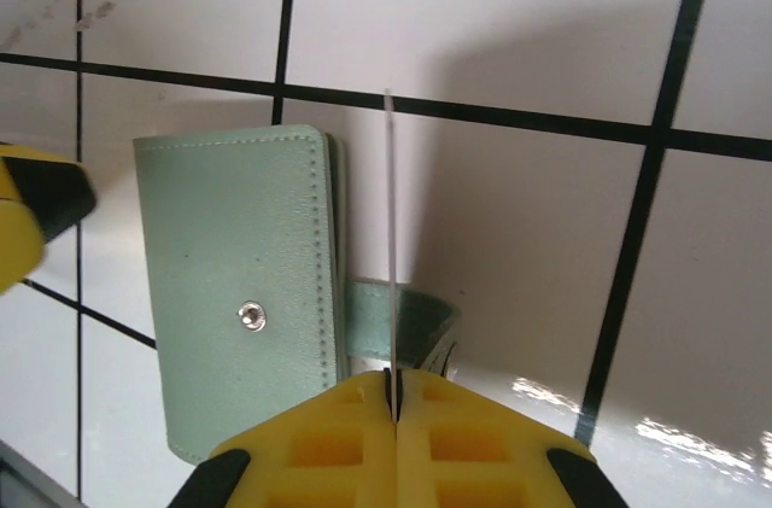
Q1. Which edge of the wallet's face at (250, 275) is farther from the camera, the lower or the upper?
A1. Lower

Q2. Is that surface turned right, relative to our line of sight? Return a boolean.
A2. False

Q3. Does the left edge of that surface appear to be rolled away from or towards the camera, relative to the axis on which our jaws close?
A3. Away

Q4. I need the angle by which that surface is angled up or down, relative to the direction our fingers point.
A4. 17 deg up

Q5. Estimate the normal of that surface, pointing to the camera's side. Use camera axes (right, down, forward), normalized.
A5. [-0.43, 0.21, -0.88]

